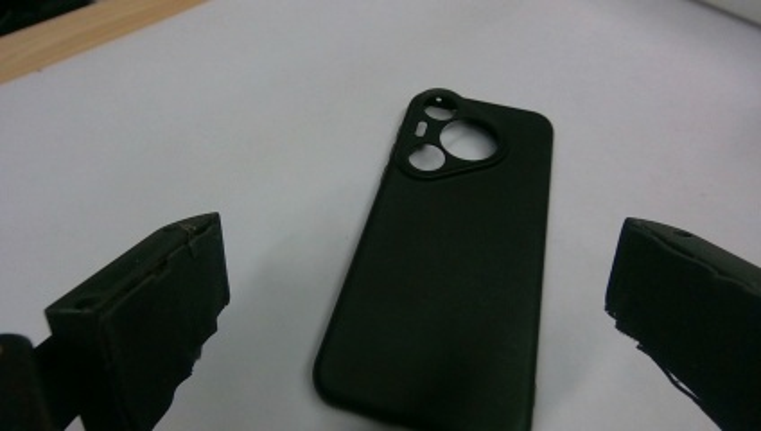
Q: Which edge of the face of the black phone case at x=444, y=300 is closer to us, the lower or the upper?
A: The lower edge
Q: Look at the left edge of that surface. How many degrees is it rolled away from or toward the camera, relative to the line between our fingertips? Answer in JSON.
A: {"direction": "none", "degrees": 0}
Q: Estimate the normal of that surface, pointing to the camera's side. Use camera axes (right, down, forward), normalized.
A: [0.00, -0.54, -0.84]
